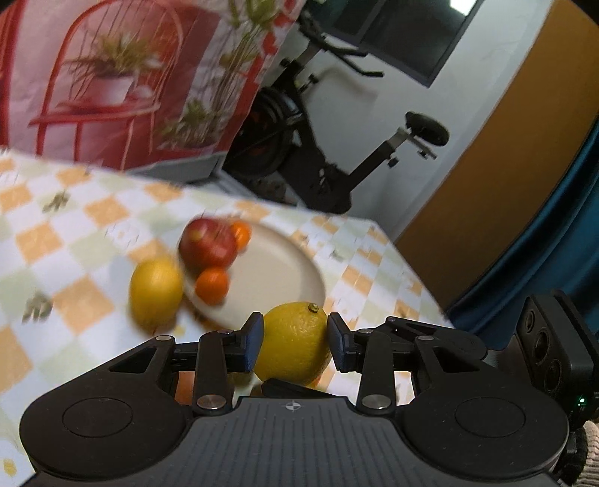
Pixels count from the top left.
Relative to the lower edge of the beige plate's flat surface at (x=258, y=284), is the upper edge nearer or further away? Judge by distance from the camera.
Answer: Further away.
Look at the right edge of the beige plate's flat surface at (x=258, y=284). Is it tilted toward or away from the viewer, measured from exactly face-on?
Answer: Away.
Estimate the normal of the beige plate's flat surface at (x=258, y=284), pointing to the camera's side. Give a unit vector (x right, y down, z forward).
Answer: x=0.46, y=-0.70, z=-0.55
